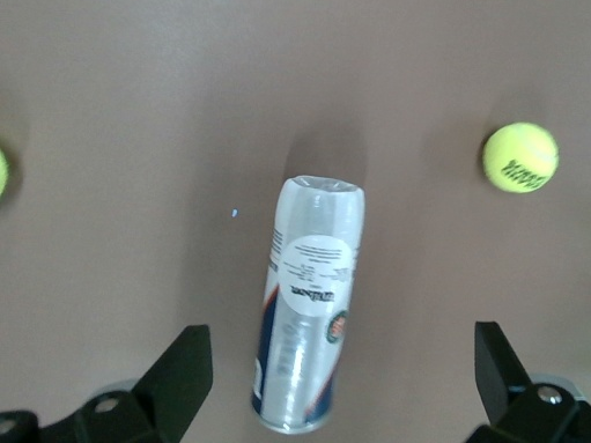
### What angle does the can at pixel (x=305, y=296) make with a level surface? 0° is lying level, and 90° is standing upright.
2°

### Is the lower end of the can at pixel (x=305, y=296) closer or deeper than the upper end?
Deeper

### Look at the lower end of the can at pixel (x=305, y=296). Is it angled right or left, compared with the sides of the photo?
Left

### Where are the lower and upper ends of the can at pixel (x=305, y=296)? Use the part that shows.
(x=286, y=433) and (x=322, y=177)

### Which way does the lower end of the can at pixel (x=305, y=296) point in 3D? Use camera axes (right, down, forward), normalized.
x=-0.12, y=0.96, z=0.26

